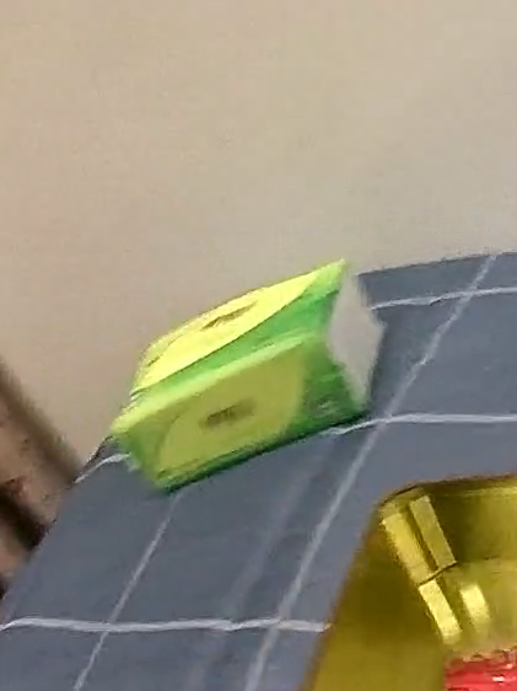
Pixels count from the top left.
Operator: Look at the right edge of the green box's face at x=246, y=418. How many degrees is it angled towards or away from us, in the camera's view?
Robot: 13° towards
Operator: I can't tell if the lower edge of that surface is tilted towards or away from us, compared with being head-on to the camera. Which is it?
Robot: Away
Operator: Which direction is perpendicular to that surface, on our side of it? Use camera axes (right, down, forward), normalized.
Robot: [-0.19, 0.49, -0.85]
